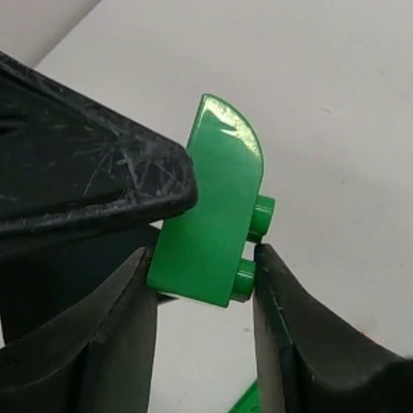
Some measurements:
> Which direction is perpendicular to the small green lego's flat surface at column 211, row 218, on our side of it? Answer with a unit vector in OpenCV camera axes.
[-0.02, -0.20, -0.98]
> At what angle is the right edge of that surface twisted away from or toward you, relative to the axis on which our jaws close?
1 deg away
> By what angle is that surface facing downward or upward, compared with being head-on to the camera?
10 deg up
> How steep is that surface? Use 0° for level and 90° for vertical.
29 deg
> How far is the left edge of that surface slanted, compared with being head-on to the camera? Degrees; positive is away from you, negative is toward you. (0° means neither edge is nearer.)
1
